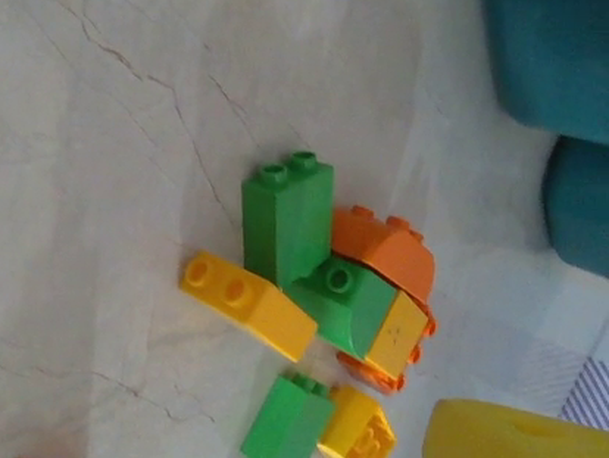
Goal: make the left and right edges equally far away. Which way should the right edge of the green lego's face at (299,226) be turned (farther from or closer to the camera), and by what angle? Turn it 54° closer to the camera.
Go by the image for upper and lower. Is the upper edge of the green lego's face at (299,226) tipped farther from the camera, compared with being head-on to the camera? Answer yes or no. No.
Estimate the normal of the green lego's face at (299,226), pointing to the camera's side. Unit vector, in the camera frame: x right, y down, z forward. x=0.78, y=0.29, z=-0.56
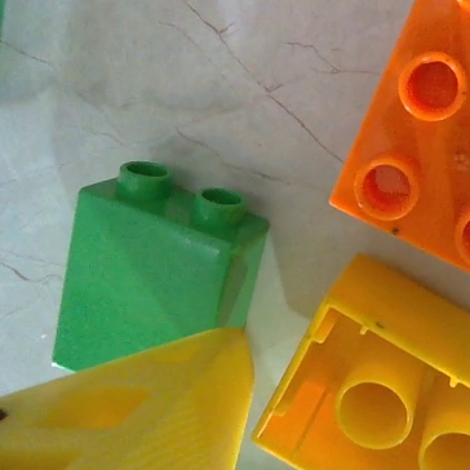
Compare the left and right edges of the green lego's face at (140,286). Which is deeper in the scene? Left.
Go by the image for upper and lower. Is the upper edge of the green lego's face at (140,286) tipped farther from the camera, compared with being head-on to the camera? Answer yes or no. No.
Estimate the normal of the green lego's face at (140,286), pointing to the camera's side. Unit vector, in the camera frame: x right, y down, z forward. x=-0.47, y=0.30, z=-0.83
